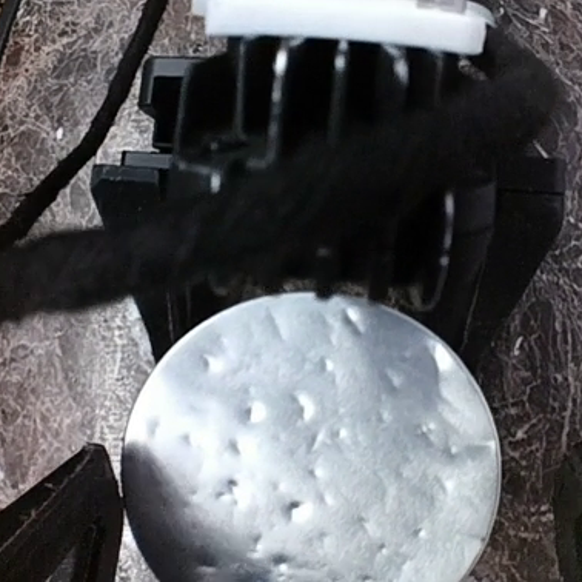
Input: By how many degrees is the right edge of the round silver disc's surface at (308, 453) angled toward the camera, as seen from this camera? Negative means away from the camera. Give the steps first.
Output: Normal (right, down, forward): (0.00, -0.28, -0.96)
Result: -2
